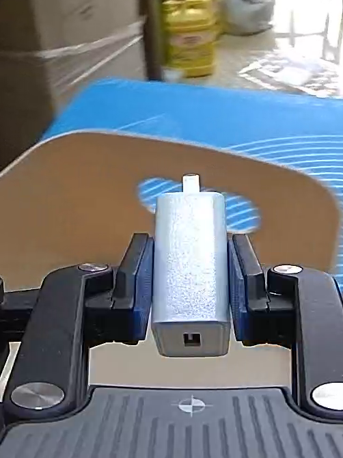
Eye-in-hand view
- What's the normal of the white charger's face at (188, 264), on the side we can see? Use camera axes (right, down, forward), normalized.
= (-0.06, -0.57, -0.82)
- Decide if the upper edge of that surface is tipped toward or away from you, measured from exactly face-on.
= Away from me.
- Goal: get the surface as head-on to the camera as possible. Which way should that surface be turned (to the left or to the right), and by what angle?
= Turn it to the right by 2°.
